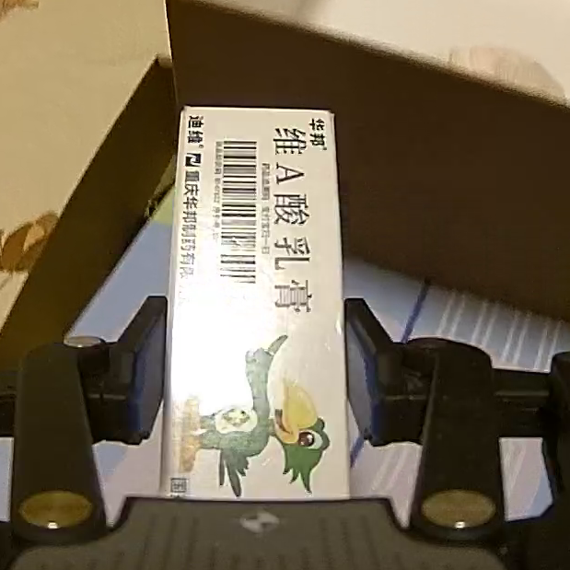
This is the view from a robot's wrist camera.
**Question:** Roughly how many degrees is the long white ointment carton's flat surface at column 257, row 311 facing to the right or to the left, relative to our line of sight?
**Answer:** 2 deg right.

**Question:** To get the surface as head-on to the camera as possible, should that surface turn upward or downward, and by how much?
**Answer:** Turn it 18 deg down.

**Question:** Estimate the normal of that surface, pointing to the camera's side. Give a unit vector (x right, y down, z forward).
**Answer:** (0.06, -0.35, -0.93)

